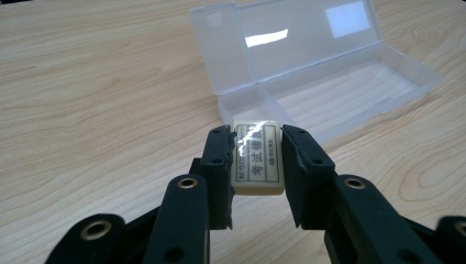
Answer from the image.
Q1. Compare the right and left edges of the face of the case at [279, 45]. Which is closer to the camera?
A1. left

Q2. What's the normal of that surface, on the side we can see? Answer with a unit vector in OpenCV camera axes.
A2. (0.36, -0.01, -0.93)

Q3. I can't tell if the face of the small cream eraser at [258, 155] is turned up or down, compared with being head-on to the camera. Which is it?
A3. up

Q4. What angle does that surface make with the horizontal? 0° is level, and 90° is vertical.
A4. 7 degrees

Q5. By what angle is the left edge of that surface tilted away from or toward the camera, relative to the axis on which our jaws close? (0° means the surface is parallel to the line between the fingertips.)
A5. 1 degree away

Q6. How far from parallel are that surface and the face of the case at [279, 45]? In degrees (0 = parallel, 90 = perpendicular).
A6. 38 degrees

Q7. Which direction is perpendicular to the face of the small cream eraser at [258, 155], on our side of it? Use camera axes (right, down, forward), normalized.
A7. (-0.01, -0.54, -0.84)

